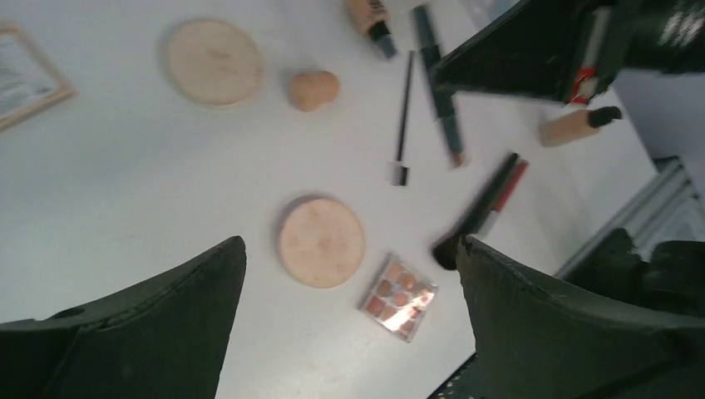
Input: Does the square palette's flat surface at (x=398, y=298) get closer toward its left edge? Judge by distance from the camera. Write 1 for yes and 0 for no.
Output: 1
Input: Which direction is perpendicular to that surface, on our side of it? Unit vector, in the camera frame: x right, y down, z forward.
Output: [0.35, -0.18, -0.92]
